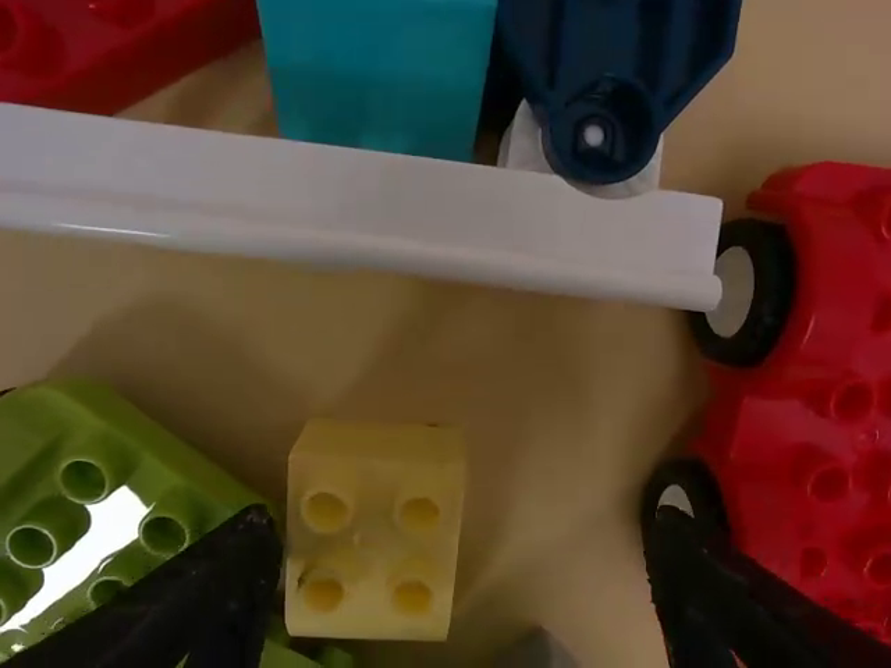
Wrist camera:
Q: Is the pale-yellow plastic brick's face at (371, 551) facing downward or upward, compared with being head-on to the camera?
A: Downward
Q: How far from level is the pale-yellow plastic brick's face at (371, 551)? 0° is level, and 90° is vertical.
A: 2 degrees
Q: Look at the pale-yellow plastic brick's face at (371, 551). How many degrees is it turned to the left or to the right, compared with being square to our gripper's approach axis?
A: To the right by 4 degrees
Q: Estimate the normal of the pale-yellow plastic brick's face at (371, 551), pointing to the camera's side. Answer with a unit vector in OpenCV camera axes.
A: (0.04, 0.16, -0.99)
